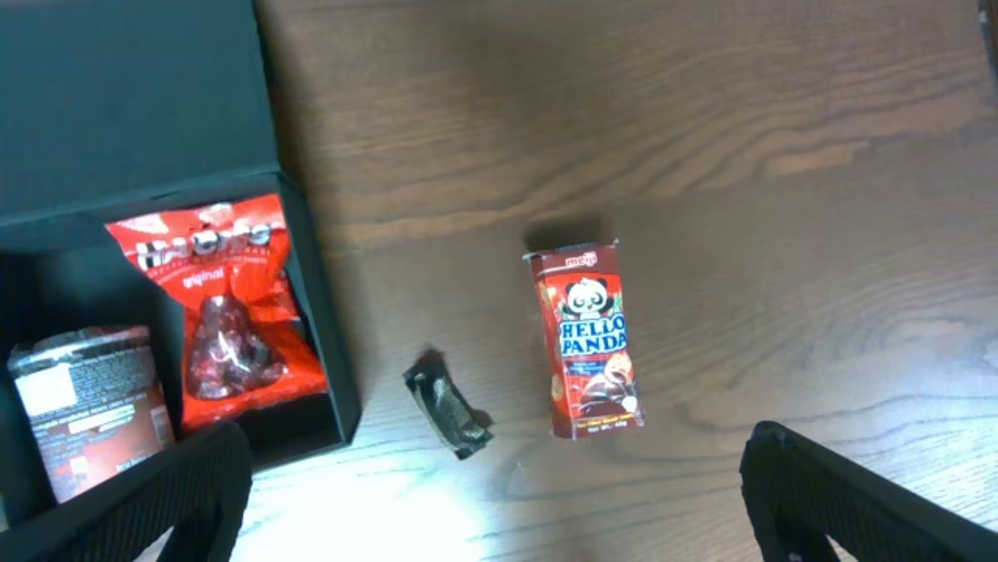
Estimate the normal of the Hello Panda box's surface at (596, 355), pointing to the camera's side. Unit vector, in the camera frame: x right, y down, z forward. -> (0.03, 0.03, -1.00)
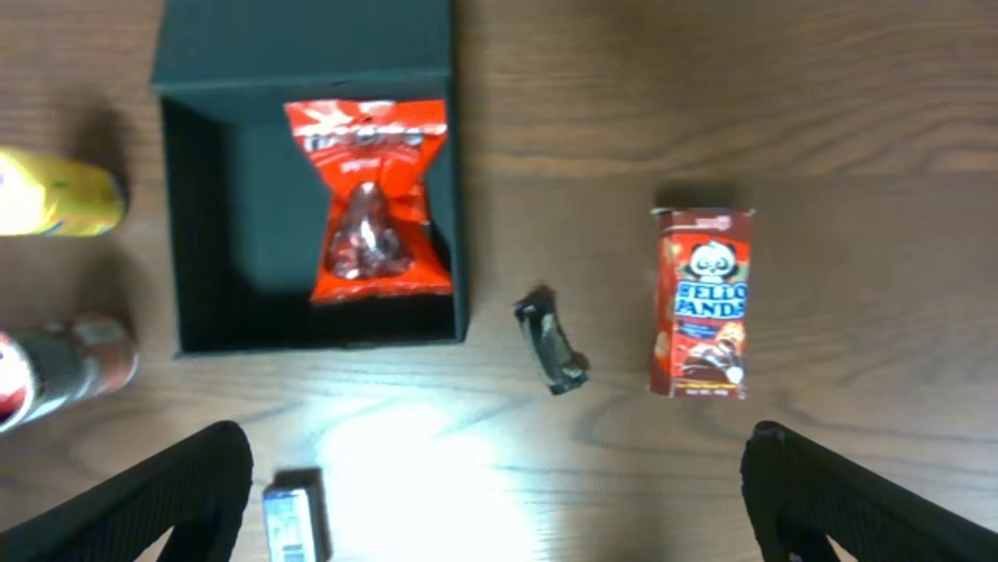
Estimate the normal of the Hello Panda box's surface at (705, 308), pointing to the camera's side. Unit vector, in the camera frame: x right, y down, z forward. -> (-0.10, 0.08, -0.99)
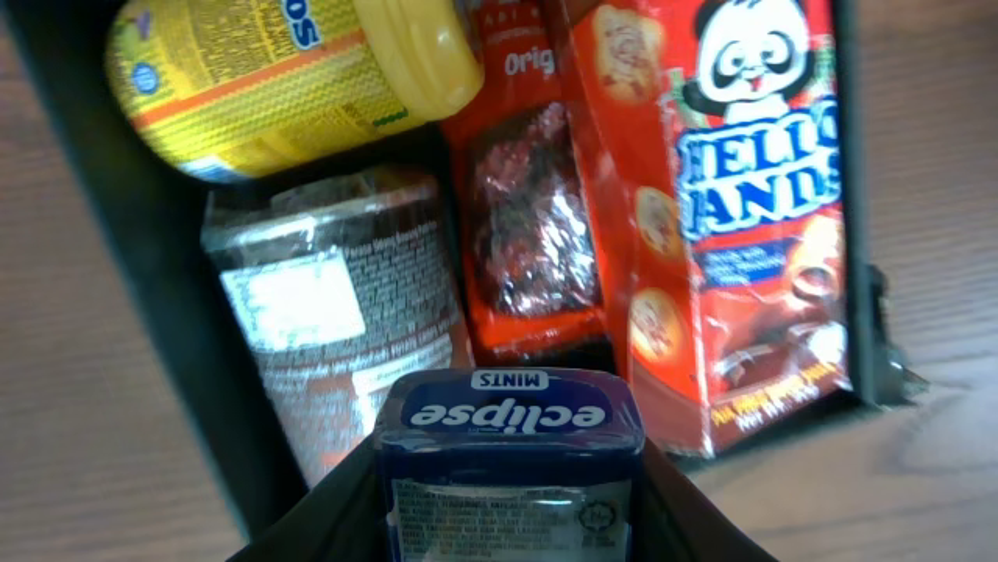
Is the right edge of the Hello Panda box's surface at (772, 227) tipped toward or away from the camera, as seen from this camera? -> Away.
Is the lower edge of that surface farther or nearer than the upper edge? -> Farther.
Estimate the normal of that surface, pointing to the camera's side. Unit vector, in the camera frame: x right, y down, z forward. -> (0.20, 0.25, -0.95)
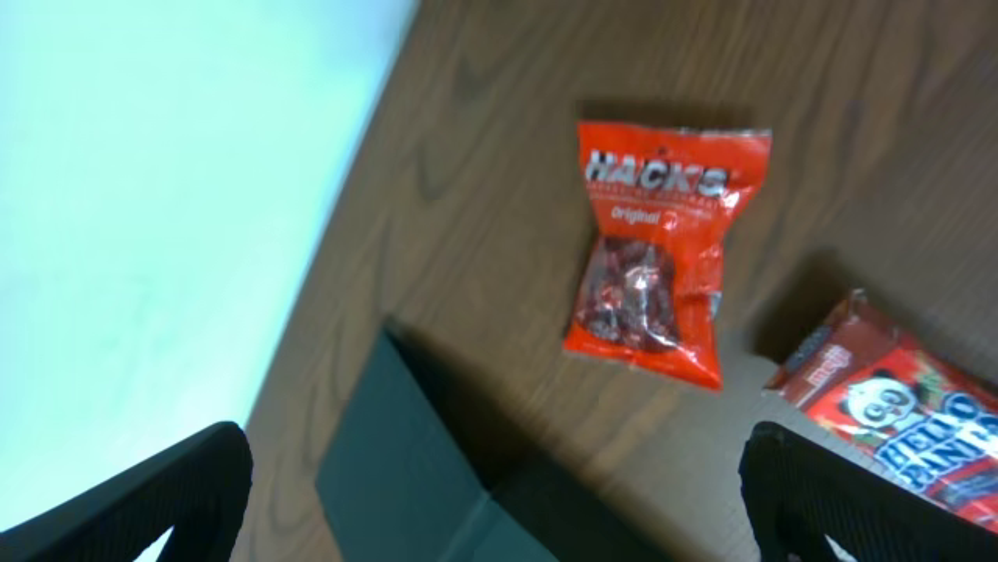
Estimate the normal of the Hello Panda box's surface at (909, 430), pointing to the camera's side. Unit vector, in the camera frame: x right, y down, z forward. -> (-0.51, 0.24, -0.82)
